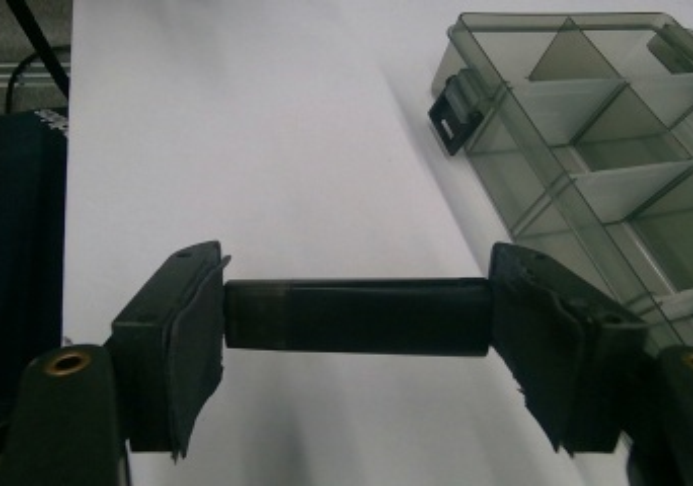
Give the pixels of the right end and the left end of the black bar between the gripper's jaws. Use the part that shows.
(491, 318) and (224, 317)
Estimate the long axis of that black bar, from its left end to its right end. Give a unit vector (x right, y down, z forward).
x=1.00, y=-0.01, z=-0.04
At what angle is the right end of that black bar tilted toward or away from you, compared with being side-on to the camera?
1 degree toward me
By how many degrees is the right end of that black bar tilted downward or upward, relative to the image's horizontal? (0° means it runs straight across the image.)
0 degrees
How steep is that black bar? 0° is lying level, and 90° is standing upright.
14 degrees
